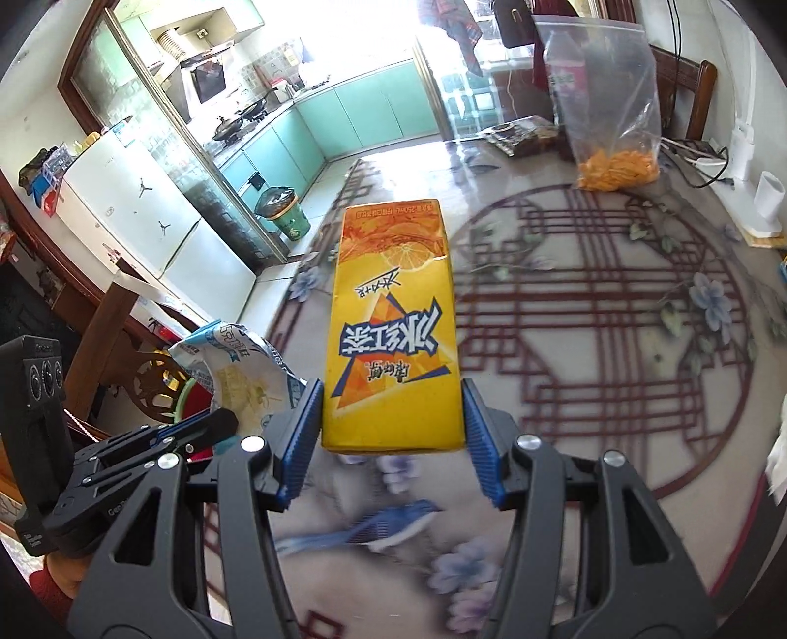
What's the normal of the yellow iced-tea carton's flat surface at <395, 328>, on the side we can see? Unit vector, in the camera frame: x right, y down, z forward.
x=-0.15, y=-0.47, z=-0.87

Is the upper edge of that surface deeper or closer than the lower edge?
Deeper

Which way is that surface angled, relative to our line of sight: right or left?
Left

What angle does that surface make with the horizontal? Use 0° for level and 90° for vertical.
13 degrees

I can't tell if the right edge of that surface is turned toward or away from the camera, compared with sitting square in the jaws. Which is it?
Toward

